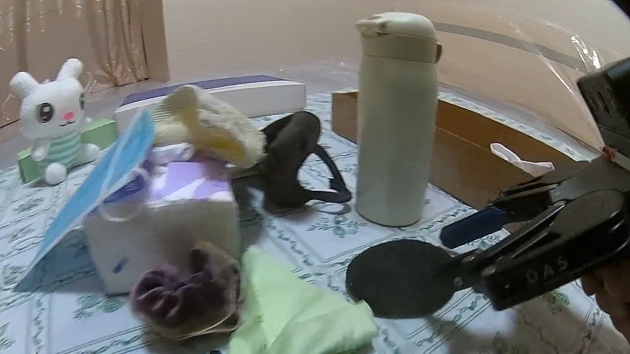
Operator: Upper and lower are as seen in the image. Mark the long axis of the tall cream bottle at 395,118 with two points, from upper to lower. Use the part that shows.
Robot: 395,11 and 386,226
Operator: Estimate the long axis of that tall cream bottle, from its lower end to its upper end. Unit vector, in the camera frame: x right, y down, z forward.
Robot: (-0.02, -0.93, -0.37)
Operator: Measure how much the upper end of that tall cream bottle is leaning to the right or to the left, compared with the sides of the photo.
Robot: right by 2 deg
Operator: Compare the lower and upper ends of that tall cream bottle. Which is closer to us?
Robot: upper
